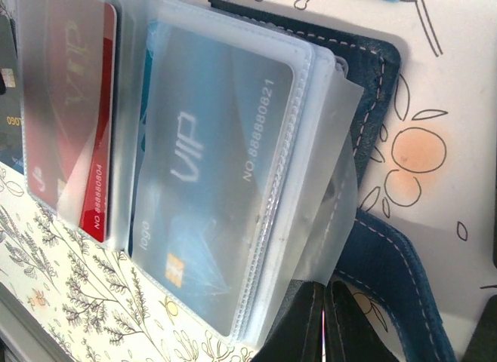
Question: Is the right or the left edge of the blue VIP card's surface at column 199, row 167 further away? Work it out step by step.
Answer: Normal (right, down, forward): [-0.65, 0.19, -0.74]
Result: left

